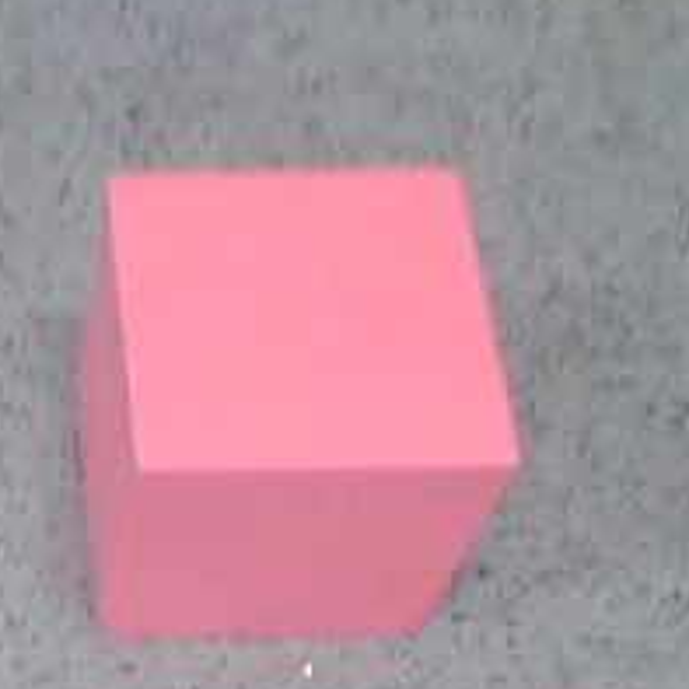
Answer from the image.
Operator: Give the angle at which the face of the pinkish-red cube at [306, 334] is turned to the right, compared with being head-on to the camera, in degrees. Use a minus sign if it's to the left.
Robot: 13
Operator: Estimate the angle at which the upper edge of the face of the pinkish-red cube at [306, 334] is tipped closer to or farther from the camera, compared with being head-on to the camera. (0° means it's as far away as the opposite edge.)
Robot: Farther by 37°
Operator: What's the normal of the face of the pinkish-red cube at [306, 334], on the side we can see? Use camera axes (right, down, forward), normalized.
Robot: (0.20, -0.59, -0.78)
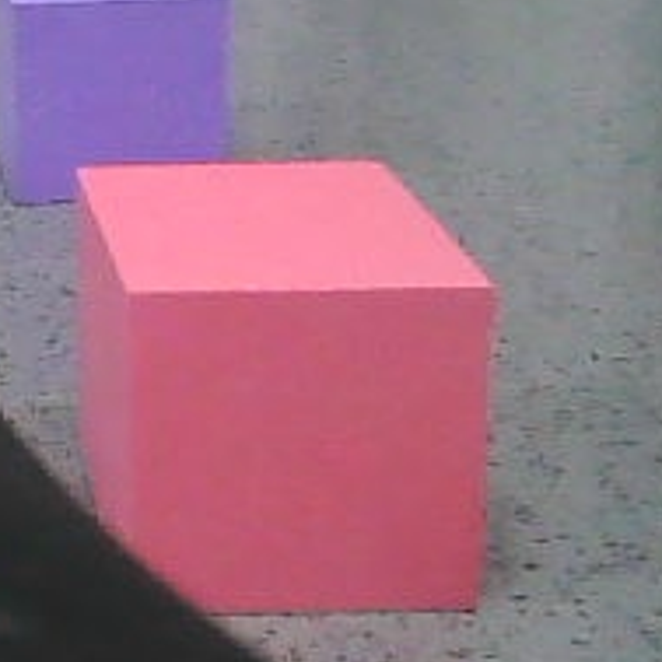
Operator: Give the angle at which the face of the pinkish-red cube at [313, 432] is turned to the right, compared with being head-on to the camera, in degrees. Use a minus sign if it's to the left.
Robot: 15
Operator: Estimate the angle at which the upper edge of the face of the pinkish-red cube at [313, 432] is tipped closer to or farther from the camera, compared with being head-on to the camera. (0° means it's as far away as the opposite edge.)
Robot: Closer by 30°
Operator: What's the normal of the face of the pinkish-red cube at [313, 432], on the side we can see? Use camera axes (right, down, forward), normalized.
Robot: (0.23, 0.43, -0.87)
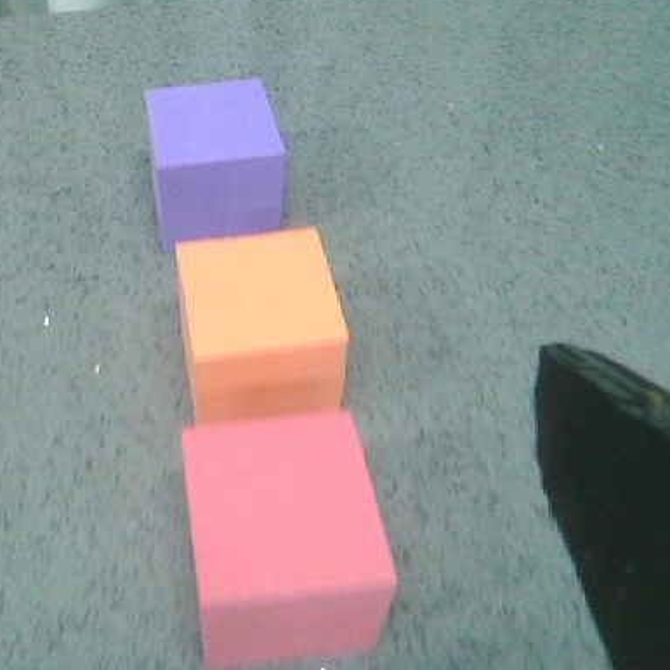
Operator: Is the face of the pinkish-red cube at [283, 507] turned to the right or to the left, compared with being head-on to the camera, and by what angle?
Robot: Right by 3°
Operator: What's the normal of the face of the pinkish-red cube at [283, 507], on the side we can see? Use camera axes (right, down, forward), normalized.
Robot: (0.08, -0.60, -0.80)
